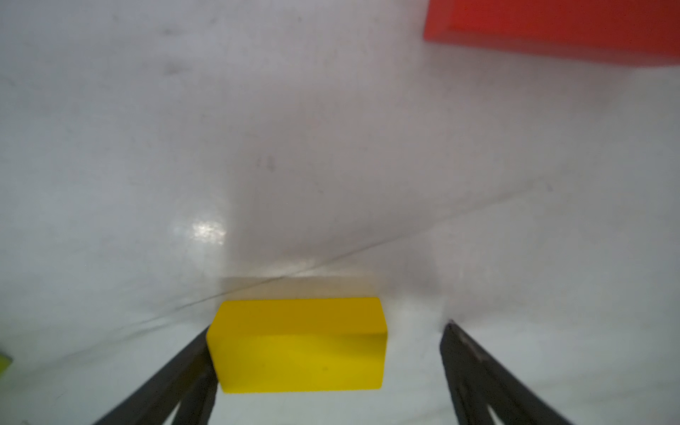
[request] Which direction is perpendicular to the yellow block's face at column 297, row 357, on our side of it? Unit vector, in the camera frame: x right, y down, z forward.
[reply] [0.07, 0.39, -0.92]
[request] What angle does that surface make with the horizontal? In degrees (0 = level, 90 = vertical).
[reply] 4 degrees
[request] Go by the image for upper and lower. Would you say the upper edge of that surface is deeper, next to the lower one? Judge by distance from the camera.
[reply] No
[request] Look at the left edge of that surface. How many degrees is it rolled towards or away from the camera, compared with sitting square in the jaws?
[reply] 2 degrees towards
